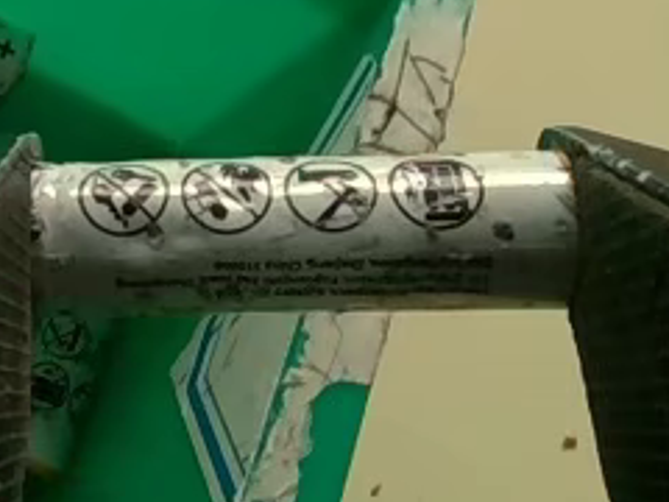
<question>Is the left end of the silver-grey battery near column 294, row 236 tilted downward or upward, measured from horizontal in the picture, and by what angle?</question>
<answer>1 degree downward</answer>
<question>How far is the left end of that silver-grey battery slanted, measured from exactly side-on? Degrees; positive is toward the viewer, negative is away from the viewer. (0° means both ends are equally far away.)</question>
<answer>3</answer>
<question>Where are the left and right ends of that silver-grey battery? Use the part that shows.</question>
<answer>column 32, row 240 and column 576, row 231</answer>
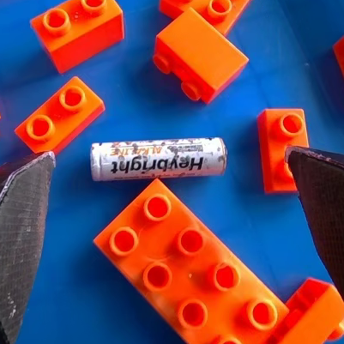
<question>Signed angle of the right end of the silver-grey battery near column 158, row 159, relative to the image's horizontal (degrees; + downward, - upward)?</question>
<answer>-3</answer>
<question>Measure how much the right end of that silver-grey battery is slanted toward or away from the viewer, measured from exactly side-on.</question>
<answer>7 degrees away from the viewer</answer>
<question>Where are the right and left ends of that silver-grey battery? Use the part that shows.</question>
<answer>column 227, row 156 and column 90, row 163</answer>
